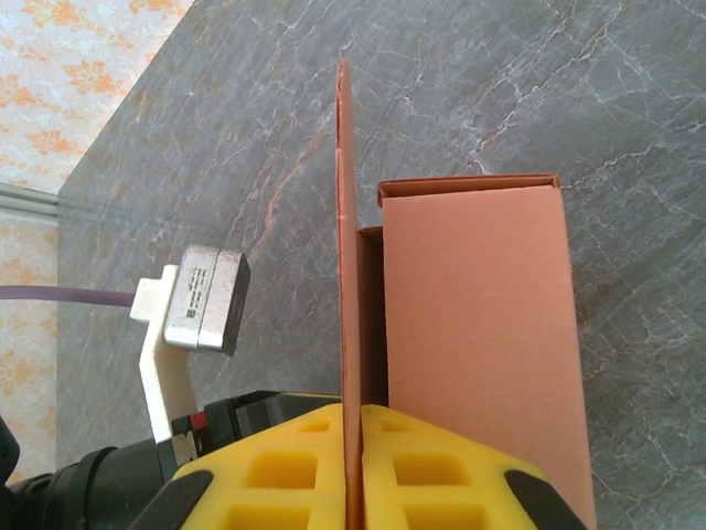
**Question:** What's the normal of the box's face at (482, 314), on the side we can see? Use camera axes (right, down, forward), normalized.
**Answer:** (-0.22, -0.15, -0.96)

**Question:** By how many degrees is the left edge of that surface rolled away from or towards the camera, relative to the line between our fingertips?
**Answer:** away by 12 degrees

